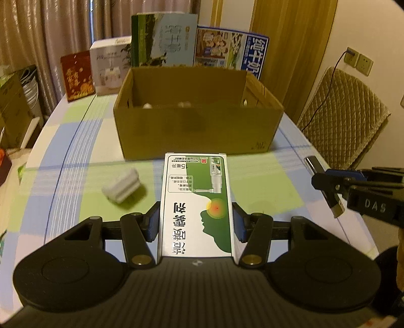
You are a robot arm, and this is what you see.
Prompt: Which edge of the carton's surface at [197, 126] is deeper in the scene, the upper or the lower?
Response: The lower edge.

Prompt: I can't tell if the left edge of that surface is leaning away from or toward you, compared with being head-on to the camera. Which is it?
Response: Toward me.

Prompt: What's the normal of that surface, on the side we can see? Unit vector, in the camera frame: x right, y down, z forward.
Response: [0.18, 0.76, -0.63]

